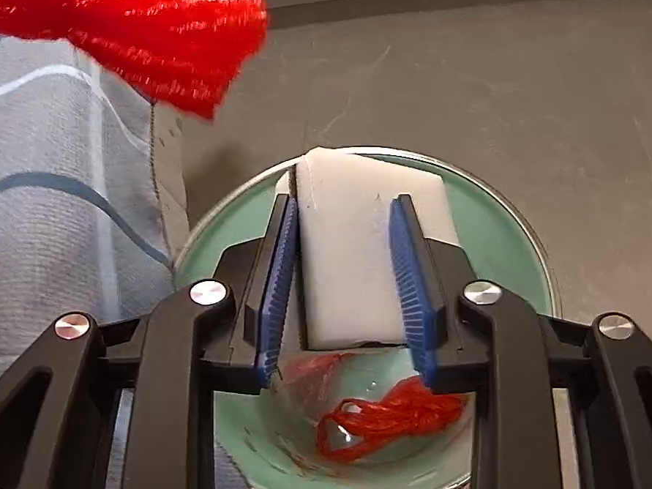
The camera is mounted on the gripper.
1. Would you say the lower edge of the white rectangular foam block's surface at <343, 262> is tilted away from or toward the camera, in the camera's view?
toward
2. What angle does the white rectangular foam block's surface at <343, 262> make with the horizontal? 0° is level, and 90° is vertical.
27°
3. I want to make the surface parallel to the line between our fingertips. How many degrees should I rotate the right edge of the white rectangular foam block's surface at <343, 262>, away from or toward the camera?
turn it 17° toward the camera
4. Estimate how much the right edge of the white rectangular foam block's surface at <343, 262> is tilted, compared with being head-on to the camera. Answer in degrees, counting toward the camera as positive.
-19
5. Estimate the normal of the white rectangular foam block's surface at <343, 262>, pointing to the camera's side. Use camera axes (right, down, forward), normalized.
x=0.28, y=-0.37, z=-0.89
